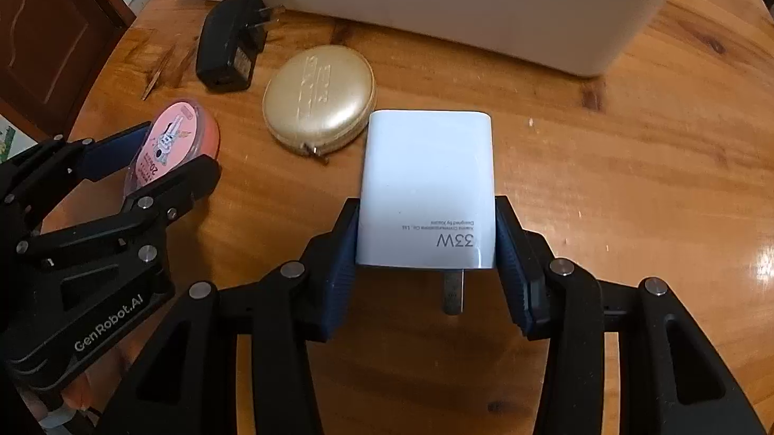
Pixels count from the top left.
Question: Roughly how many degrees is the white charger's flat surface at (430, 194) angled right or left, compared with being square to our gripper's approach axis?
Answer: 1 degree left

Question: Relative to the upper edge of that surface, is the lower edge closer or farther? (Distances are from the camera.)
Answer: closer

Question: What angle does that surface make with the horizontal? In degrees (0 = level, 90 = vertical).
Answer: 1 degree

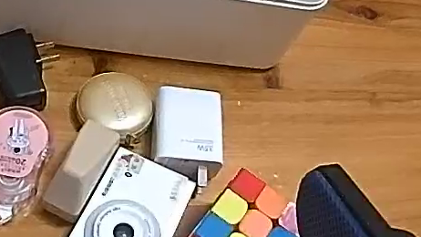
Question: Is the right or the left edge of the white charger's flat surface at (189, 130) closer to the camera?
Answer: left

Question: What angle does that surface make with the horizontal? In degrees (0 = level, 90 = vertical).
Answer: 0 degrees

